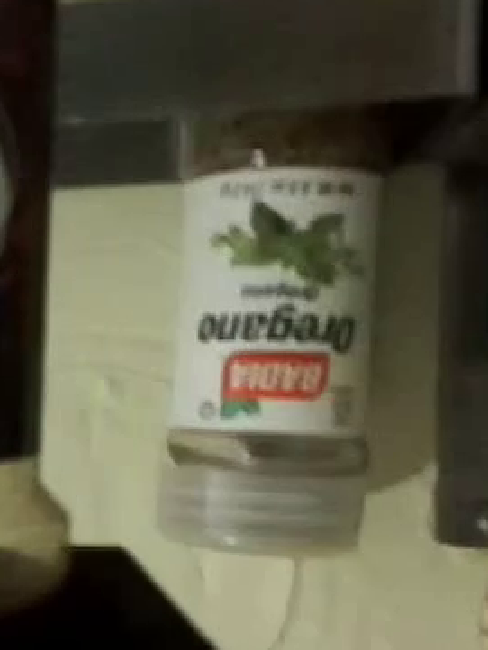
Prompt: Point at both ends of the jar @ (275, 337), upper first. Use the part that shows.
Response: (285, 112) and (265, 554)

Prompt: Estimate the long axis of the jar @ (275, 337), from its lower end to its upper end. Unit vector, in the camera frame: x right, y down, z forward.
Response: x=0.01, y=-1.00, z=0.00

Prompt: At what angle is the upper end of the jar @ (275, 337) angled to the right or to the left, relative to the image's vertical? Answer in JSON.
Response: {"direction": "right", "degrees": 3}

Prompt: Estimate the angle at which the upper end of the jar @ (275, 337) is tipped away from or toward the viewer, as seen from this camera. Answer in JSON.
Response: {"direction": "none", "degrees": 0}

